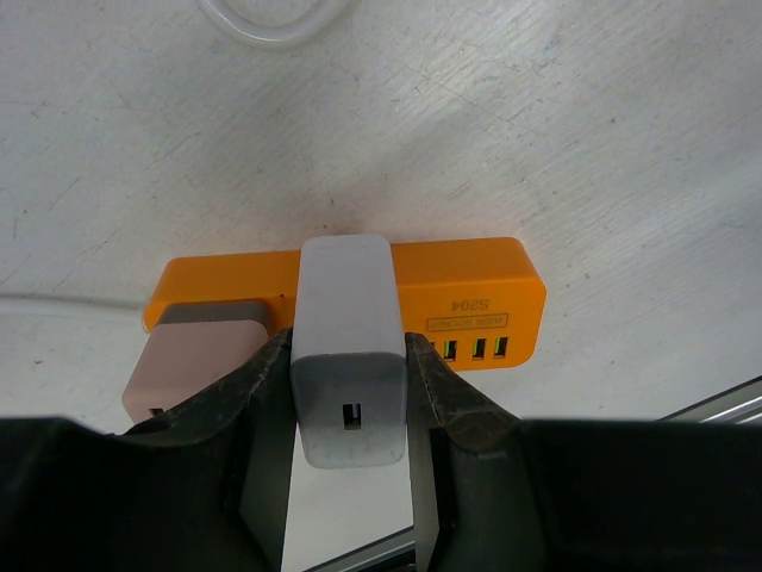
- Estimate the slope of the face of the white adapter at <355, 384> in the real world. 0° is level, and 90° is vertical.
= 5 degrees
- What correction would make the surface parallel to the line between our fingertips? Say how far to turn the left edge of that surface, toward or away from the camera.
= turn it 3 degrees away from the camera
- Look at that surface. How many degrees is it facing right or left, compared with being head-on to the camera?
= 1 degree right
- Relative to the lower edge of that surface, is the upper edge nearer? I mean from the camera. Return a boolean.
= true
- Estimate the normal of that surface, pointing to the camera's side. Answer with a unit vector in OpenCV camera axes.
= [0.06, 0.52, -0.85]
